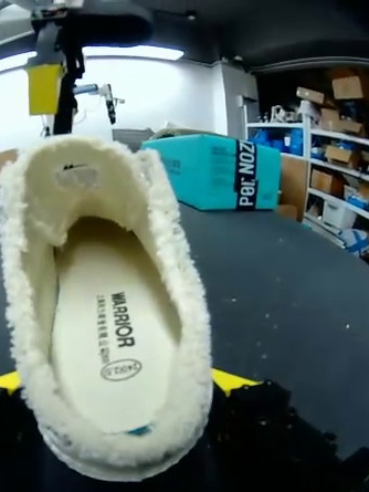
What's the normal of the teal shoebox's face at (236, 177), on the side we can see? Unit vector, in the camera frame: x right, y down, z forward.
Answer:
[0.45, 0.38, -0.81]
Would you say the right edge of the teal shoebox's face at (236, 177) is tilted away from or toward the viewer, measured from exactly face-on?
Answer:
away
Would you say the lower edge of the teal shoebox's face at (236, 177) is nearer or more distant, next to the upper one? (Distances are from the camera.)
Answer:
more distant
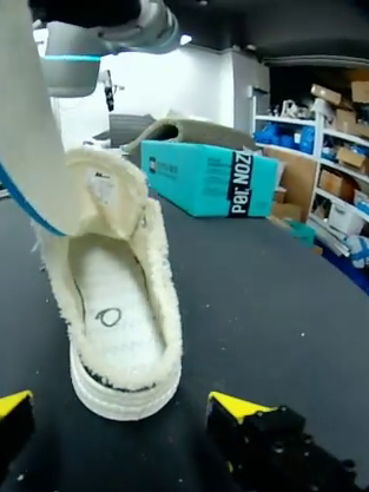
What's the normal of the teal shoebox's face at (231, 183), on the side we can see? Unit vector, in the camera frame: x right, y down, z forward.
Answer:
[0.43, 0.43, -0.79]
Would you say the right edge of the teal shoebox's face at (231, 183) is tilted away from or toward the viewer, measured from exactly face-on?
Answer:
away
